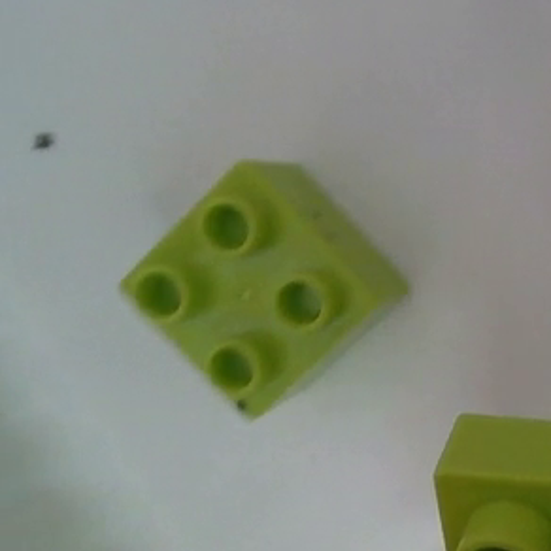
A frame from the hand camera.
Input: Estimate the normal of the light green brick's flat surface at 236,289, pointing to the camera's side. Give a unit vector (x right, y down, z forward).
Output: [-0.42, 0.13, -0.90]
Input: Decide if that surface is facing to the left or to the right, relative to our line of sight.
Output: To the left
